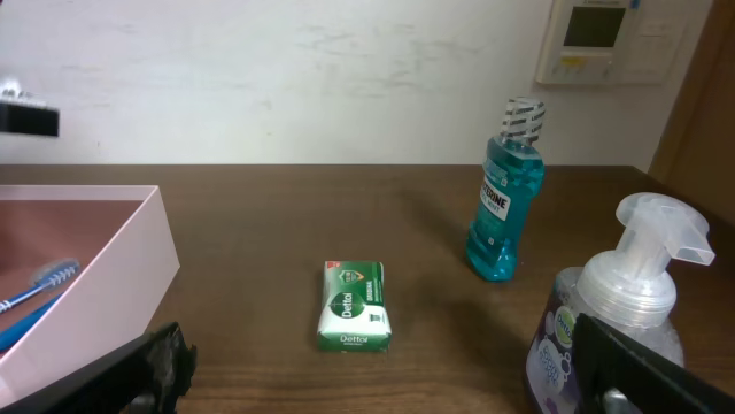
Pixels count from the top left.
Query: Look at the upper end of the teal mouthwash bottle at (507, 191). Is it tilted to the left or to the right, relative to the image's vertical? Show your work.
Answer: Ends: upper (529, 98); lower (485, 279)
Result: To the right
